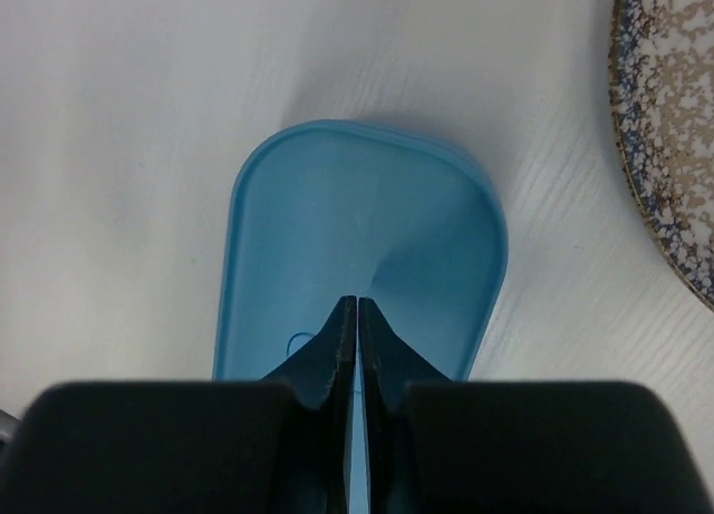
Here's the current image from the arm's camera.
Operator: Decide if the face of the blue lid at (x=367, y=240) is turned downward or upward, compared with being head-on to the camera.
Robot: Downward
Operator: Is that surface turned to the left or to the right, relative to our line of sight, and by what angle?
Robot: To the left by 16 deg
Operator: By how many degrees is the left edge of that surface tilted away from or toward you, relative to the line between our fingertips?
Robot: Away from me by 16 deg
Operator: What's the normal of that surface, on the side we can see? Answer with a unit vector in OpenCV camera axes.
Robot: [-0.28, 0.33, -0.90]
